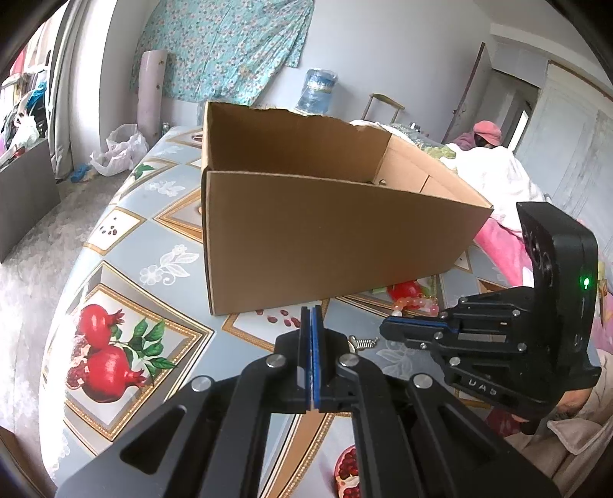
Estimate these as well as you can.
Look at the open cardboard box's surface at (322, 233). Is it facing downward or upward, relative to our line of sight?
Down
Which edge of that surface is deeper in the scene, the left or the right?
Right
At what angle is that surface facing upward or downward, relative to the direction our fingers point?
35° down
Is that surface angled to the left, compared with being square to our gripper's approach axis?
No
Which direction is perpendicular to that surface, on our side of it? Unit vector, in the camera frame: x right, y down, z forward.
(0.33, 0.71, -0.62)
